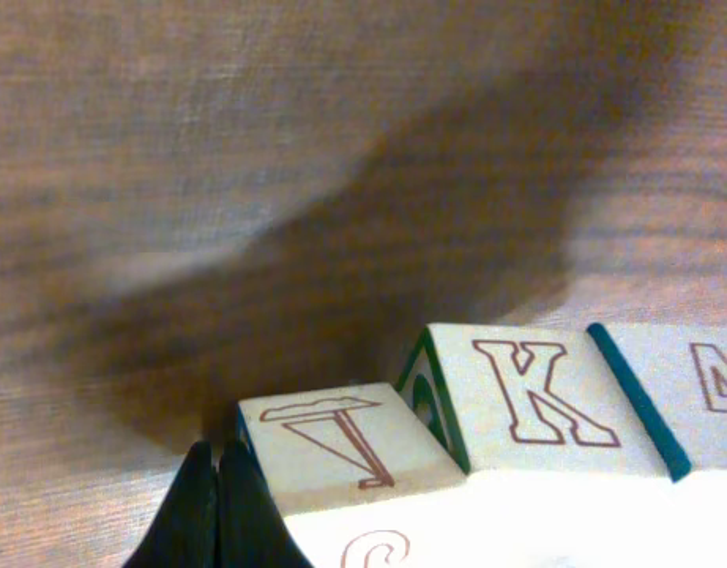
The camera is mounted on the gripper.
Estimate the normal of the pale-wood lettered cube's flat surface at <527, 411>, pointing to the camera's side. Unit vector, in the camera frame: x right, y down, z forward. (0.35, -0.64, -0.69)
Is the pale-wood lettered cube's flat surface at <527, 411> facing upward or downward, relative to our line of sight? Up.
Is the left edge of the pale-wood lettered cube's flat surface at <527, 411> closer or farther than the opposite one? Closer.
